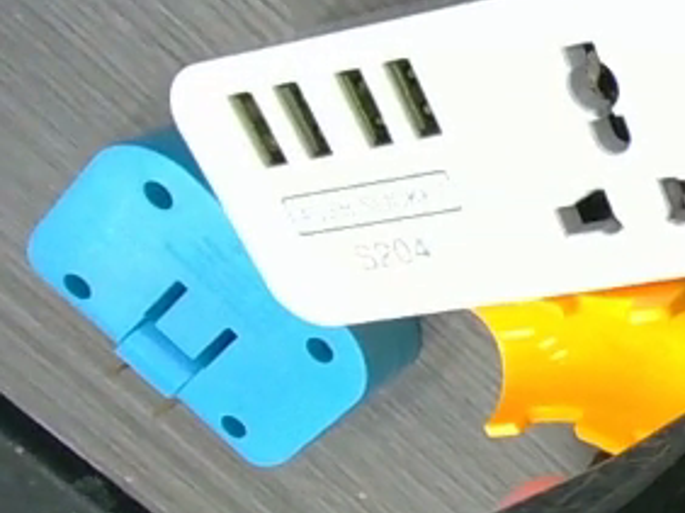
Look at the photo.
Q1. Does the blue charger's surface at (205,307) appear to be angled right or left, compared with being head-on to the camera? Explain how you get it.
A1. Normal (right, down, forward): x=-0.63, y=0.42, z=-0.65
Result: Left.

